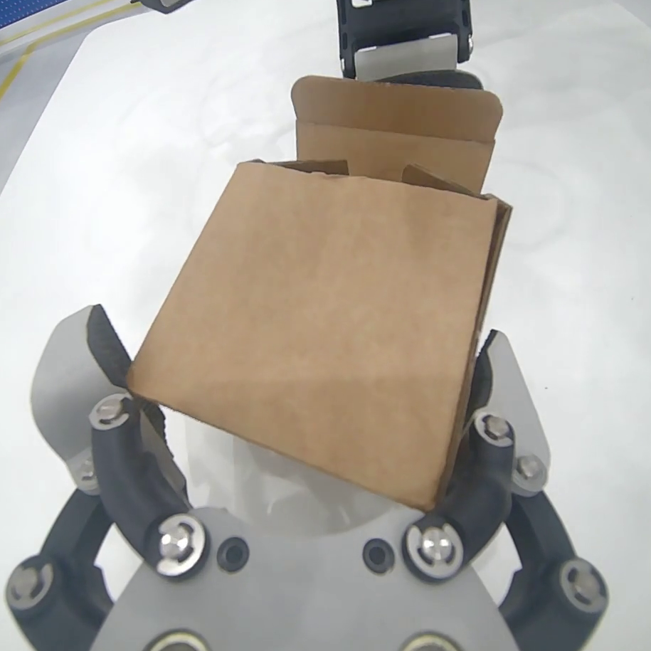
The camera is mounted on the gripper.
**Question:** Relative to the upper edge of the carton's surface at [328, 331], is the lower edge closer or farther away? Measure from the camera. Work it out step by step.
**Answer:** Normal (right, down, forward): [-0.04, -0.32, -0.95]
Result: Closer

